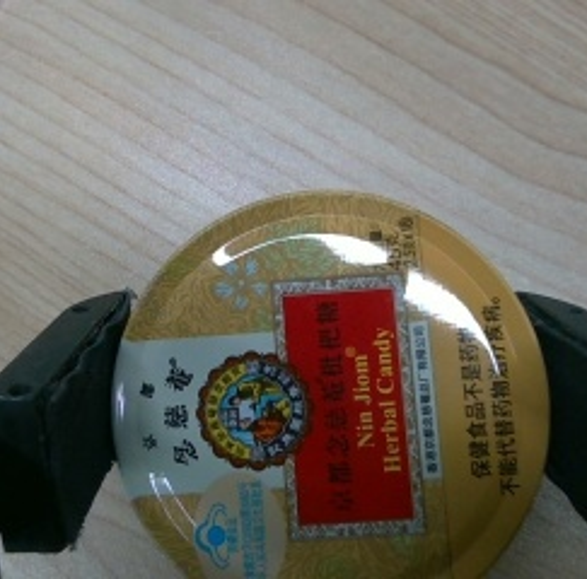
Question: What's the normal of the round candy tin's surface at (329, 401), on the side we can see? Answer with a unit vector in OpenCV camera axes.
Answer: (-0.01, -0.12, -0.99)

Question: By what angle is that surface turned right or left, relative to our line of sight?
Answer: Right by 4°.

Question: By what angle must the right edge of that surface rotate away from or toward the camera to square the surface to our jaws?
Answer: Turn it away from the camera by 3°.

